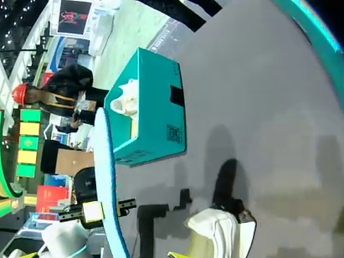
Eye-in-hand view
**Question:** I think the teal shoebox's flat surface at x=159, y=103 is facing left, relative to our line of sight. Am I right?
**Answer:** no

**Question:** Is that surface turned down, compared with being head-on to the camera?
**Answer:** no

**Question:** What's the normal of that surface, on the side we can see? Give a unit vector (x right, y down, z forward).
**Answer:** x=0.60, y=-0.29, z=-0.74

